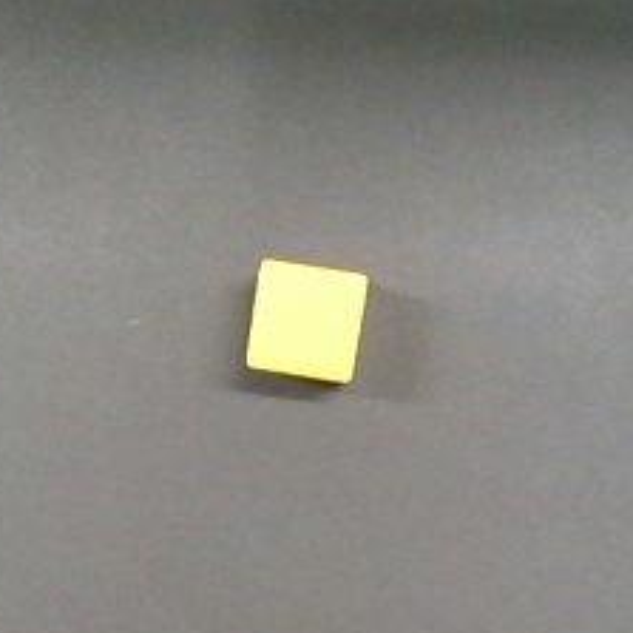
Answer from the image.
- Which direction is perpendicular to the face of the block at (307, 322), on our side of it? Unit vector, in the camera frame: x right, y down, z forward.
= [0.00, -0.07, -1.00]
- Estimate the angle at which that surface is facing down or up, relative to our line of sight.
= up by 4°
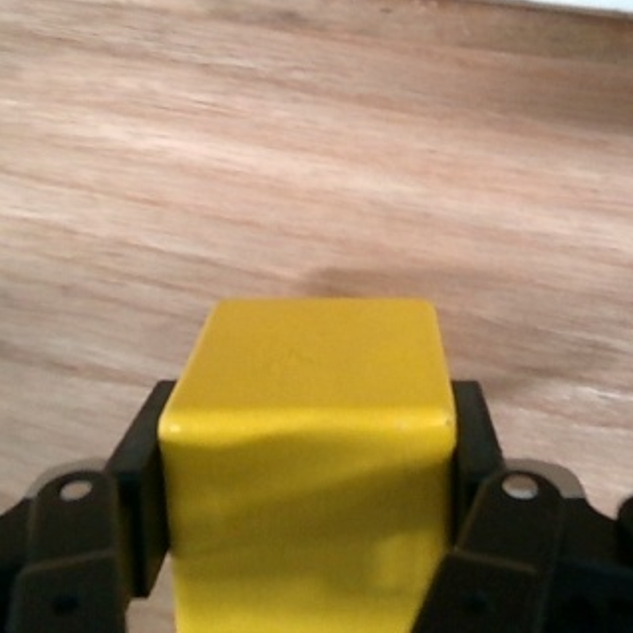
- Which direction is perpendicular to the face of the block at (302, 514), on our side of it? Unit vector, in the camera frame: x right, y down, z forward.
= [-0.01, 0.41, -0.91]
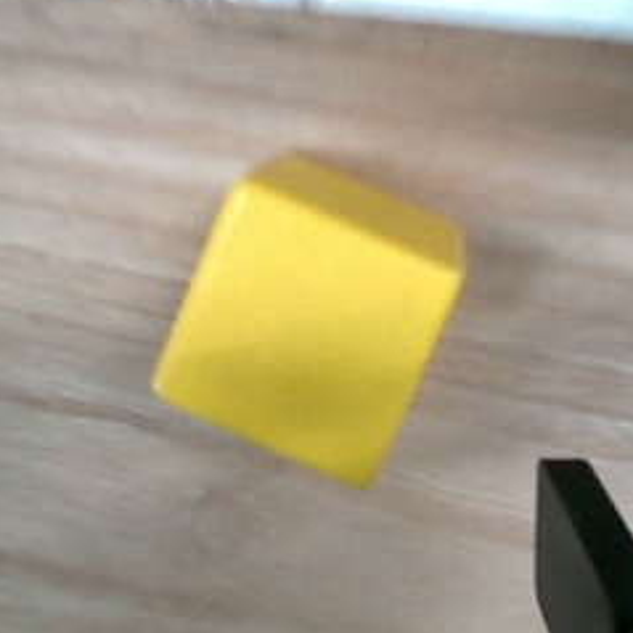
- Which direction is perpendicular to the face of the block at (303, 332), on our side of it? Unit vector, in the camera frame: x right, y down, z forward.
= [-0.12, 0.32, -0.94]
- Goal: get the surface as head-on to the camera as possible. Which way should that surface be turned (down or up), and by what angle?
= turn it up by 20°
